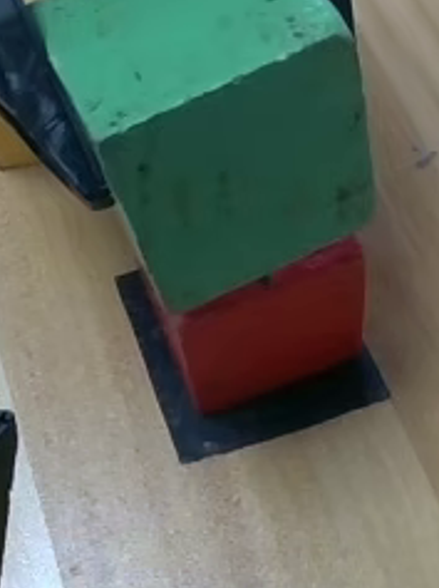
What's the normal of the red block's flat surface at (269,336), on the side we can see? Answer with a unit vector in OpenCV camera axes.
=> [0.35, 0.76, -0.54]
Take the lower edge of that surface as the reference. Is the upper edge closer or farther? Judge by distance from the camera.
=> closer
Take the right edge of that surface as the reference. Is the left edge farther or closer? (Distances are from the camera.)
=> closer
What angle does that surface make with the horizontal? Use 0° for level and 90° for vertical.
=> 90°
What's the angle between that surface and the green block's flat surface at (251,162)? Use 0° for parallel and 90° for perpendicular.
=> 12°
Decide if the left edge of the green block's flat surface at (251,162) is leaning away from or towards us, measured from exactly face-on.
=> towards
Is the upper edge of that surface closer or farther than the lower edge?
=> closer
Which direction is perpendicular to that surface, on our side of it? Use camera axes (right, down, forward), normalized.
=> [0.34, 0.63, -0.70]
